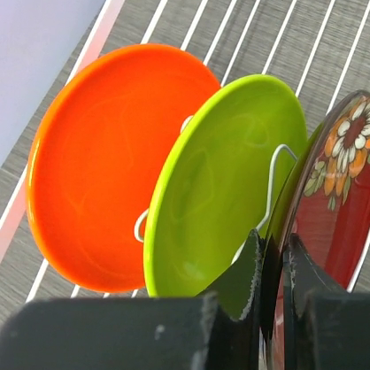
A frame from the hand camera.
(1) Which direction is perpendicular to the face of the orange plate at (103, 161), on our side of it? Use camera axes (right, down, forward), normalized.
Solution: x=0.65, y=0.25, z=-0.72
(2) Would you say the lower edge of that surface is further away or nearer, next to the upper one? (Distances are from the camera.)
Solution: further away
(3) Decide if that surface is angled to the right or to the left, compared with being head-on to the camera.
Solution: to the right
